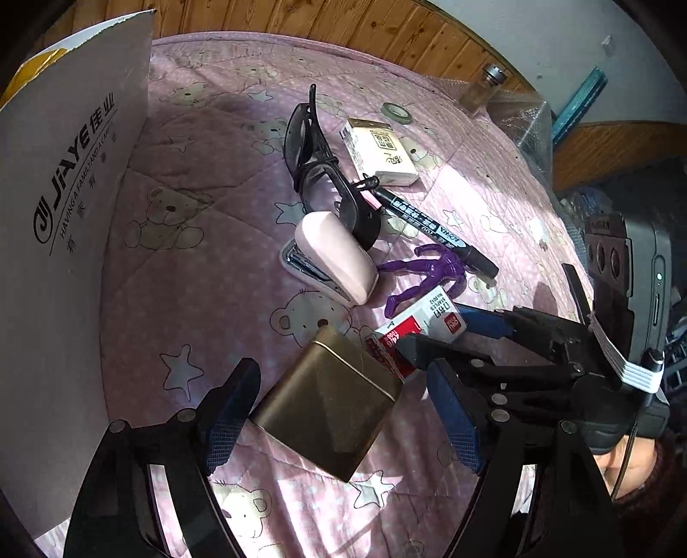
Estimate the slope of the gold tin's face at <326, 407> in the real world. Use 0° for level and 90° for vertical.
7°
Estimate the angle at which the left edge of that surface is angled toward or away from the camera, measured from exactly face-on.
Toward by 14°
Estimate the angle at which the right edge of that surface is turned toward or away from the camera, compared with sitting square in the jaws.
Away by 17°
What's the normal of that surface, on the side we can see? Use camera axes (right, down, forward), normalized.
(0.30, -0.35, -0.89)
